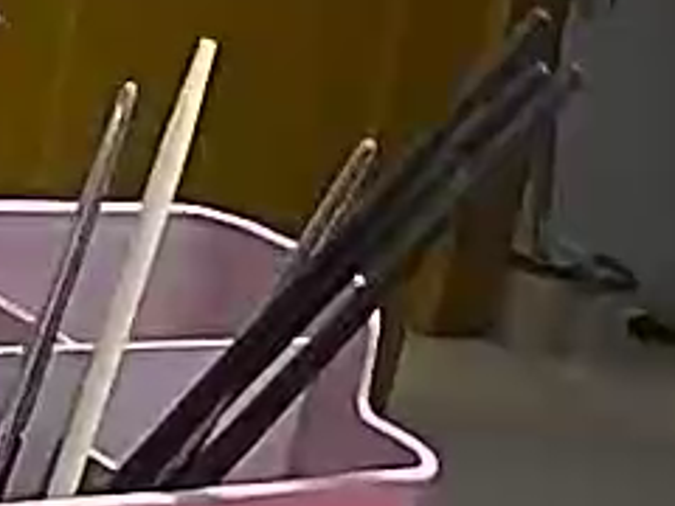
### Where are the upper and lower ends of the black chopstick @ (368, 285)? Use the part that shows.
(553, 72) and (181, 499)

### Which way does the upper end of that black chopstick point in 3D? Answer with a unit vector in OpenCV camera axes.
[0.66, -0.75, 0.09]

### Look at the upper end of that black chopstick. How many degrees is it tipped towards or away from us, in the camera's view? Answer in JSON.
{"direction": "away", "degrees": 5}

